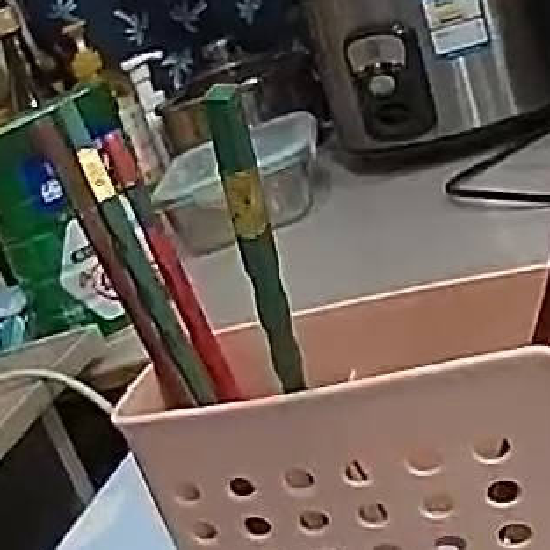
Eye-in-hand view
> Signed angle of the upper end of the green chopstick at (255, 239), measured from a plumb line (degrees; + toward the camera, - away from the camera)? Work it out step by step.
Ends: upper (218, 85); lower (296, 393)
Axis, lower to upper (right, down, forward): x=-0.20, y=-0.75, z=-0.63
Up: x=-0.33, y=-0.89, z=-0.31
Result: 21
